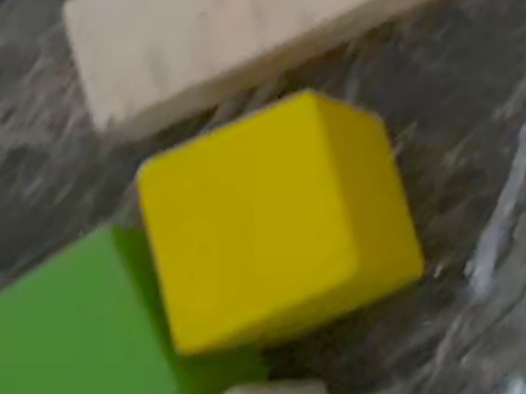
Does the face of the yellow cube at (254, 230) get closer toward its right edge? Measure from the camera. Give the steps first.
Normal (right, down, forward): (-0.44, -0.09, -0.89)
Result: Yes.
